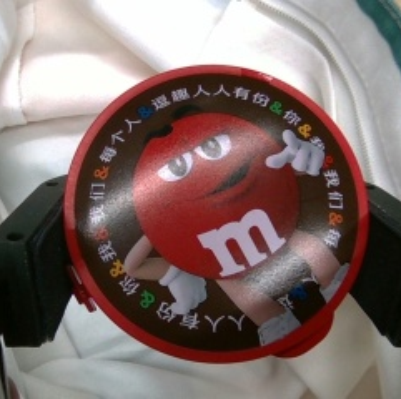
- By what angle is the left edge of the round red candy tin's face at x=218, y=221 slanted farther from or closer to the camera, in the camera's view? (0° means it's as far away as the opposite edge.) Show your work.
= Normal (right, down, forward): x=0.05, y=-0.19, z=-0.98
Result: Closer to the camera by 6°
